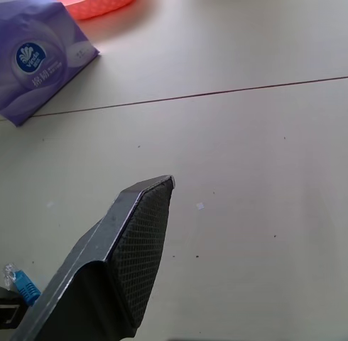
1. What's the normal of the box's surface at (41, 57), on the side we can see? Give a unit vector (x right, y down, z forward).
[0.65, 0.29, -0.70]
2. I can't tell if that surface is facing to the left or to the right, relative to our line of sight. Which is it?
To the right.
